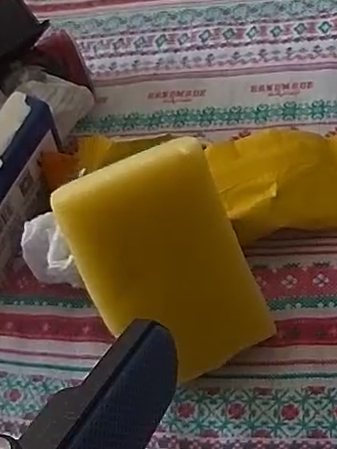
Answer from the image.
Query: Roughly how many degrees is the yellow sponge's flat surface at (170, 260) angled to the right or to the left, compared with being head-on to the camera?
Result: To the right by 9°
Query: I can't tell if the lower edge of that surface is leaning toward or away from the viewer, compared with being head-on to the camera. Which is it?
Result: Away from the viewer
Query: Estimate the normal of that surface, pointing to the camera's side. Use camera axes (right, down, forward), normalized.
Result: x=0.15, y=0.25, z=-0.96
